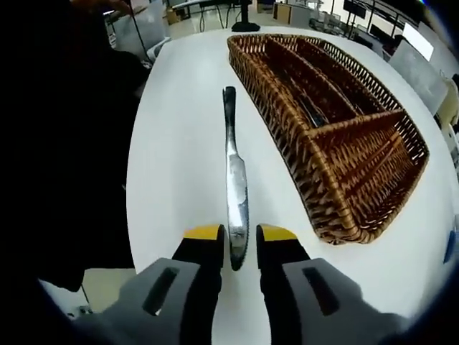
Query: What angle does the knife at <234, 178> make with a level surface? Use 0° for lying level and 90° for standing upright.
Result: 2 degrees
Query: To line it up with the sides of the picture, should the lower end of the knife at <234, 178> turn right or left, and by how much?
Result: turn it left by 4 degrees
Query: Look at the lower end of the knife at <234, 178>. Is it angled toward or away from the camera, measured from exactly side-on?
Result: toward the camera
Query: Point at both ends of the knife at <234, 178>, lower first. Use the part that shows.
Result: <241, 270> and <228, 86>
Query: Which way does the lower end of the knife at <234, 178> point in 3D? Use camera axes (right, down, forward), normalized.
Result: (0.05, 0.90, -0.44)
